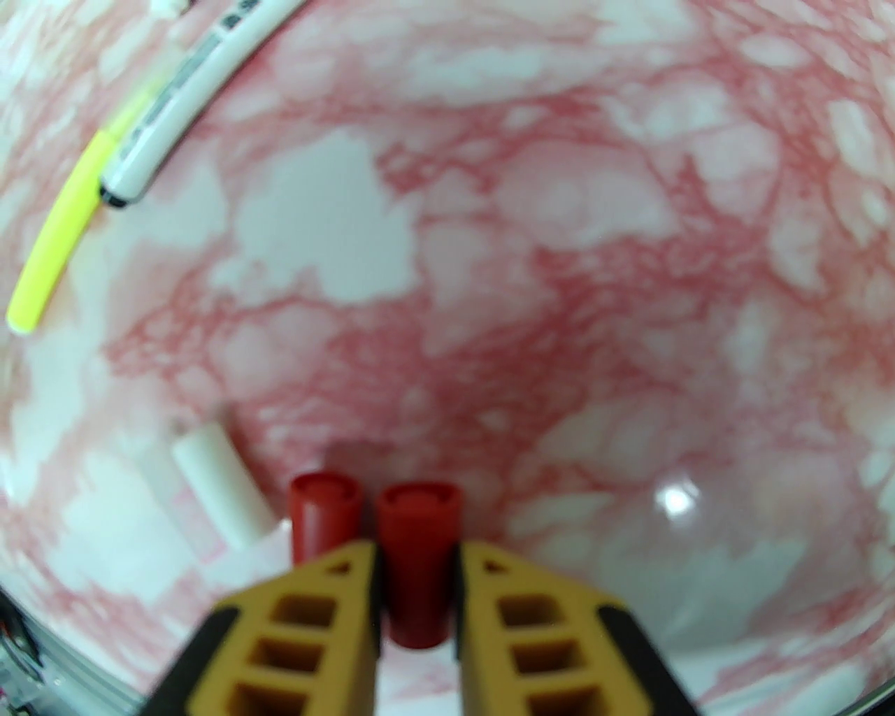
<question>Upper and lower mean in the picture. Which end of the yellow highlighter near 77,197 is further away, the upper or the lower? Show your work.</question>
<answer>Ends: upper 155,71; lower 22,335
Axis, lower to upper (right, down, forward): (0.72, -0.64, -0.25)
Result: Lower.</answer>
